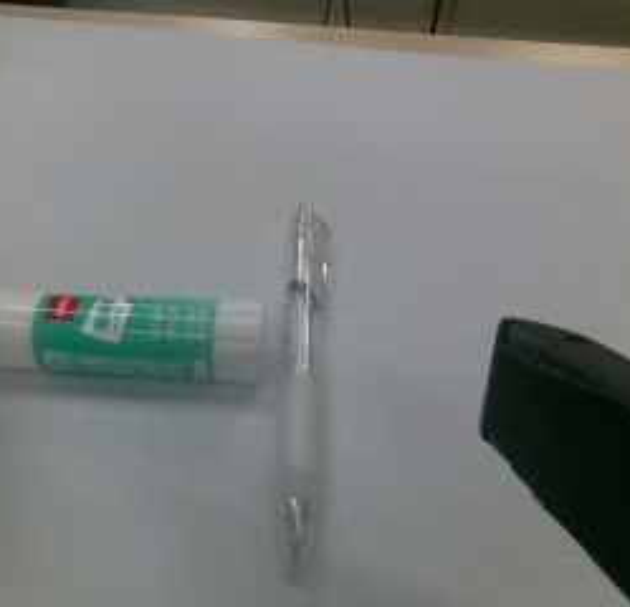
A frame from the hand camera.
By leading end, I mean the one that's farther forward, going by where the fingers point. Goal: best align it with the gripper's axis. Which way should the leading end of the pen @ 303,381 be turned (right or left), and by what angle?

turn it left by 13 degrees

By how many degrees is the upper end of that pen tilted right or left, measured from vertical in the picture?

right by 3 degrees

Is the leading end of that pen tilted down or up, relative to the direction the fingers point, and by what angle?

up by 27 degrees

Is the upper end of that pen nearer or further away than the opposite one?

further away

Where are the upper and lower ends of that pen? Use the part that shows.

313,206 and 292,570

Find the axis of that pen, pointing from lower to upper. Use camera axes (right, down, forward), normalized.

(0.03, -0.68, 0.73)

